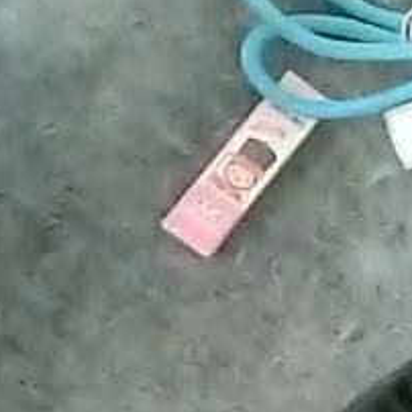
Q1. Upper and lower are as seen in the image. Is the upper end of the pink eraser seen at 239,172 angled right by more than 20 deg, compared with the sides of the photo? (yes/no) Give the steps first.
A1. Ends: upper 292,104; lower 183,243
Result: yes

